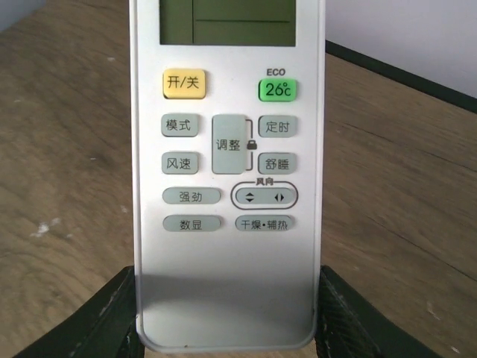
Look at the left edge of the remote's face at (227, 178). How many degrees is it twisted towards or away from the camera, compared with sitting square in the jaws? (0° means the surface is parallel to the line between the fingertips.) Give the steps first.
Normal (right, down, forward): x=0.05, y=0.07, z=-1.00
Line between the fingertips: x=1.00, y=0.00, z=-0.01
Result: 4° towards the camera
